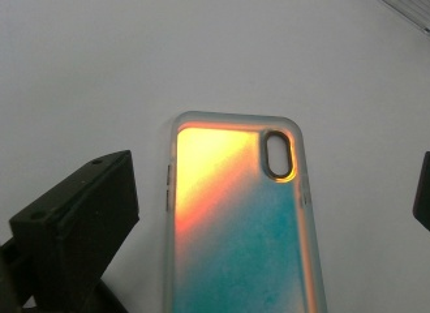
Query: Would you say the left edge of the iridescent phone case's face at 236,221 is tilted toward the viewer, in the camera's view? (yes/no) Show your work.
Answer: Normal (right, down, forward): (0.14, -0.39, -0.91)
Result: Yes
